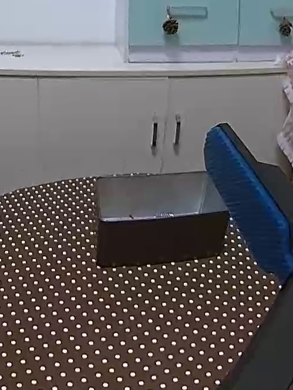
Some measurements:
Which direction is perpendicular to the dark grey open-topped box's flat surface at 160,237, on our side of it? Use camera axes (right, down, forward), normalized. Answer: x=0.19, y=0.54, z=-0.82
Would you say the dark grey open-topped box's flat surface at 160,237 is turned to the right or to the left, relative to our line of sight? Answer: Right
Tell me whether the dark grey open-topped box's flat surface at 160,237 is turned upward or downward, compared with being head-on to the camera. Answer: Down
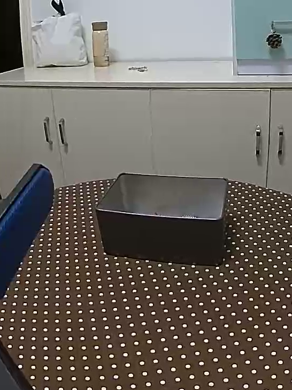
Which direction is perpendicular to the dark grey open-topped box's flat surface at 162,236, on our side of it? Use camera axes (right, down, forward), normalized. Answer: x=-0.26, y=0.51, z=-0.82
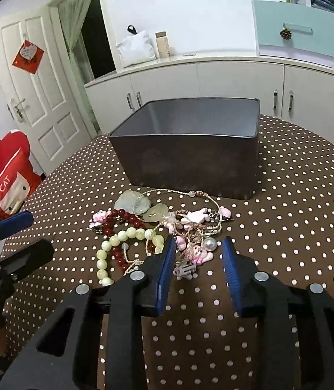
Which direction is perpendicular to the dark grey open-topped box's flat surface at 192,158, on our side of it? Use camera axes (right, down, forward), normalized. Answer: x=-0.38, y=0.74, z=-0.56
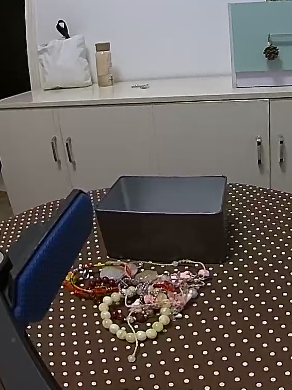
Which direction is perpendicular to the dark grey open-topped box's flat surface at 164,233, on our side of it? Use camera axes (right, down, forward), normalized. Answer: x=-0.27, y=0.48, z=-0.84
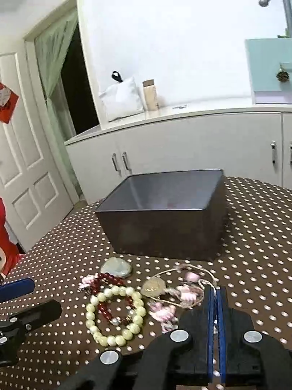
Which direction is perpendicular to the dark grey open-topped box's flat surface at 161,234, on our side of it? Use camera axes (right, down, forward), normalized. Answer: x=-0.43, y=0.51, z=-0.74
